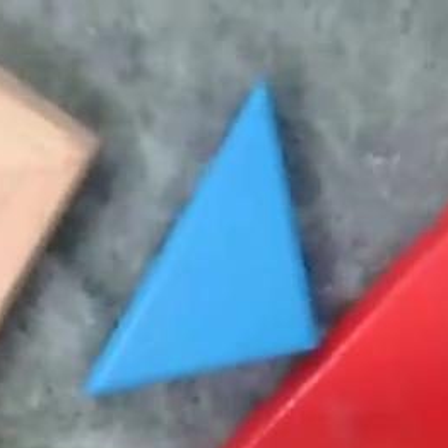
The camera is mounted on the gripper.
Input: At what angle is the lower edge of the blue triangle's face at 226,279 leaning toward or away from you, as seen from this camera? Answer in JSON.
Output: {"direction": "away", "degrees": 13}
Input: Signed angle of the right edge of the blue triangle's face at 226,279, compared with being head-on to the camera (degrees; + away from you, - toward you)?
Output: -2
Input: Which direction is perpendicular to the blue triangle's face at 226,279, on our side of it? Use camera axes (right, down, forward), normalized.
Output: (-0.04, 0.16, -0.99)
